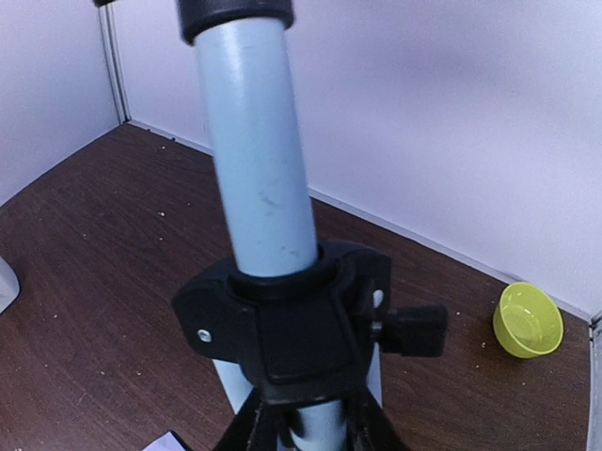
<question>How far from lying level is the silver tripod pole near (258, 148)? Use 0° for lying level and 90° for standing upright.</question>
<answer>61°.</answer>
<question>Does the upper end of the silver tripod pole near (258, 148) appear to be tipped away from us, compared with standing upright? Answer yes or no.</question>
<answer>Yes.</answer>
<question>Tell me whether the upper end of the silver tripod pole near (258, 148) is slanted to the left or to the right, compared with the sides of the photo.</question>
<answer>To the left.</answer>
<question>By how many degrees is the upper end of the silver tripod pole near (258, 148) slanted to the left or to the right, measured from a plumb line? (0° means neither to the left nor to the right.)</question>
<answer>To the left by 10°.</answer>
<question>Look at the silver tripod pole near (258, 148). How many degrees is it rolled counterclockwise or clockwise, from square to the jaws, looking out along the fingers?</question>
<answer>Counterclockwise by 6°.</answer>
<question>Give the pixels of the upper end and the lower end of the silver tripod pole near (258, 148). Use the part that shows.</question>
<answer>(239, 19) and (280, 276)</answer>
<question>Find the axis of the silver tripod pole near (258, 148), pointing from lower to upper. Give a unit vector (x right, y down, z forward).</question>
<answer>(-0.14, -0.94, -0.32)</answer>
